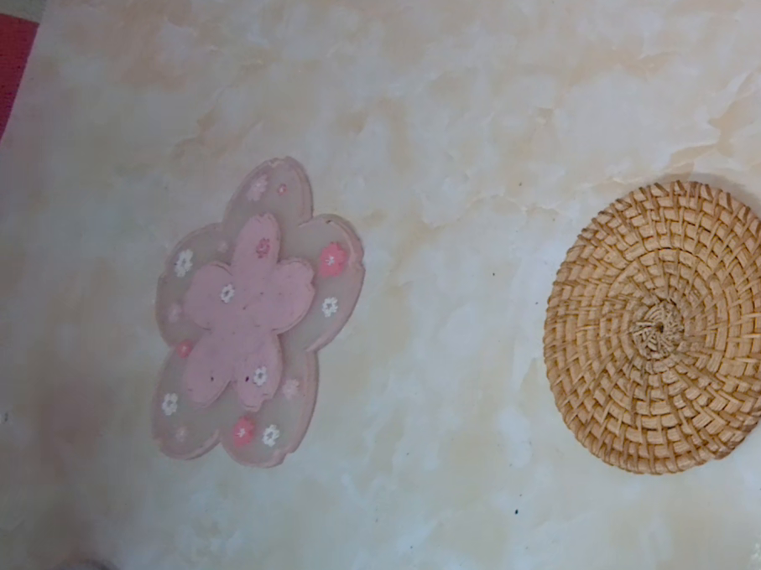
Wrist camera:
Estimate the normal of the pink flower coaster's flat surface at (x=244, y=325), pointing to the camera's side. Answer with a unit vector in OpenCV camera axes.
x=-0.79, y=-0.23, z=-0.57

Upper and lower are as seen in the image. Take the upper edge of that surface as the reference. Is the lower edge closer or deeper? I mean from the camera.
Closer.

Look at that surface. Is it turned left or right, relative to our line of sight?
Left.

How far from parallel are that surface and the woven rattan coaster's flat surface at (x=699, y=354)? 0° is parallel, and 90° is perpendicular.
1°.

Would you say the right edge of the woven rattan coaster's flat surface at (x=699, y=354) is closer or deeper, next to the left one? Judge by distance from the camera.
Closer.

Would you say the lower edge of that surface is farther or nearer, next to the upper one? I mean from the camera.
Nearer.

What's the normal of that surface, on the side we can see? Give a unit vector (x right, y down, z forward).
x=-0.79, y=-0.21, z=-0.57

